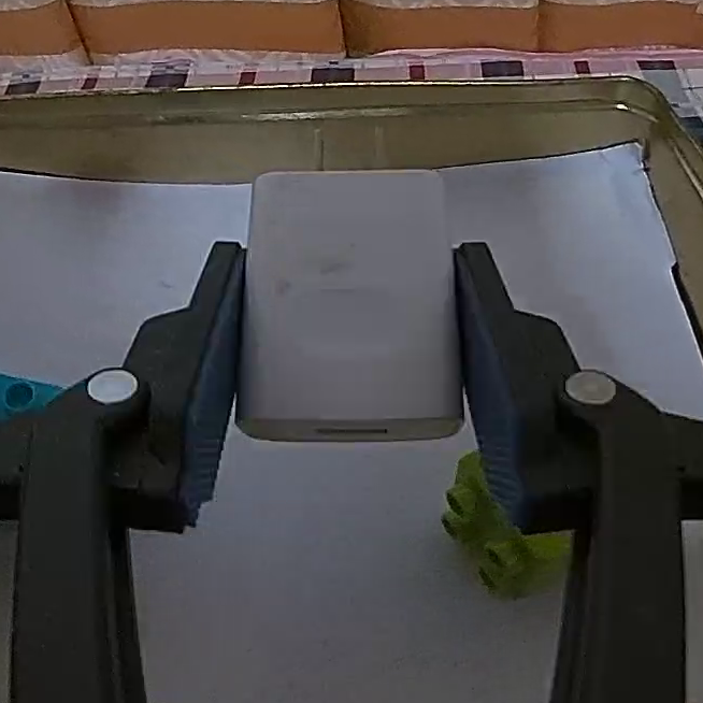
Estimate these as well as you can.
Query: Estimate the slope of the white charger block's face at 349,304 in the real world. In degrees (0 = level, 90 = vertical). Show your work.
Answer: Normal (right, down, forward): (-0.06, -0.32, -0.95)
Up: (-0.02, -0.56, -0.83)
Result: 16 degrees
